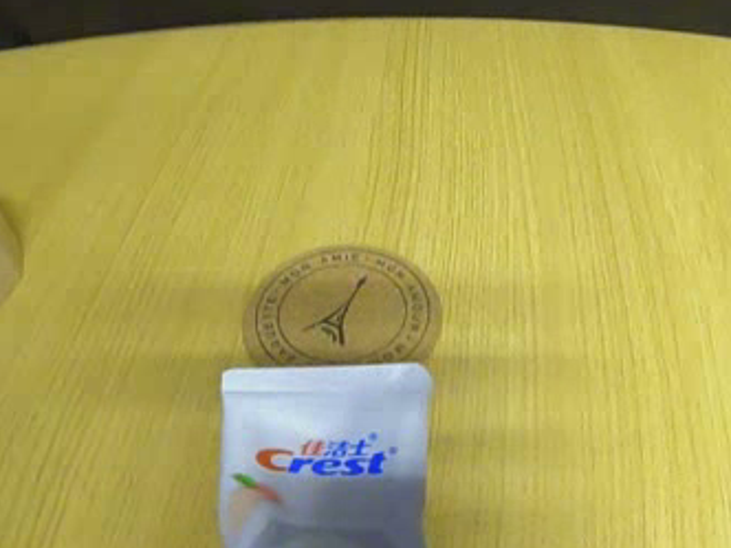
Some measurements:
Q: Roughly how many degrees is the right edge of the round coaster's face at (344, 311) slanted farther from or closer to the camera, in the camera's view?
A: closer by 7°
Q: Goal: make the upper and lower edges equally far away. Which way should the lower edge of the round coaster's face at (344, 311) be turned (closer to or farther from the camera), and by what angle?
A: turn it farther from the camera by 38°
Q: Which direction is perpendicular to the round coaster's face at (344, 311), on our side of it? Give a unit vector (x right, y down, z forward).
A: [-0.07, -0.66, -0.74]
